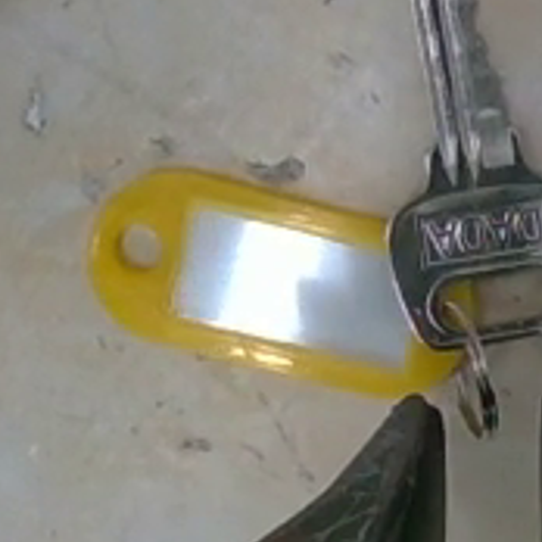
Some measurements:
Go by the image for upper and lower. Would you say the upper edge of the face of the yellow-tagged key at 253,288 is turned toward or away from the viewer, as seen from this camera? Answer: toward the viewer
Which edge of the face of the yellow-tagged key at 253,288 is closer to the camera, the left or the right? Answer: the right edge
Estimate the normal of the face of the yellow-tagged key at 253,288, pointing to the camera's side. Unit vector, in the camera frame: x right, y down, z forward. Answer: x=-0.20, y=0.17, z=-0.96
